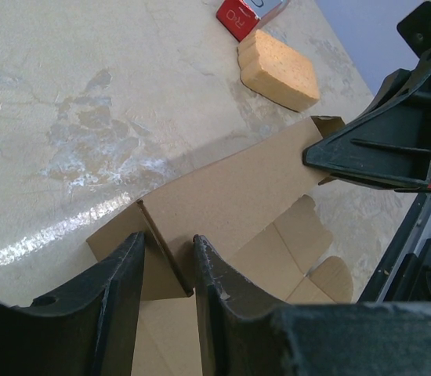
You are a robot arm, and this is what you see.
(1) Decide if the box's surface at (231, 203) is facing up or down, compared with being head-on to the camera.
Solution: up
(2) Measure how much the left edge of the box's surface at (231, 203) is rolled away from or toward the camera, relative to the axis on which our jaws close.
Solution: toward the camera by 29 degrees
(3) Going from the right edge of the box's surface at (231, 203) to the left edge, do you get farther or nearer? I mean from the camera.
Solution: nearer
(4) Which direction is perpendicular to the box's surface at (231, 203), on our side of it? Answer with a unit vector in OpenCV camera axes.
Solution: (0.57, -0.35, -0.74)
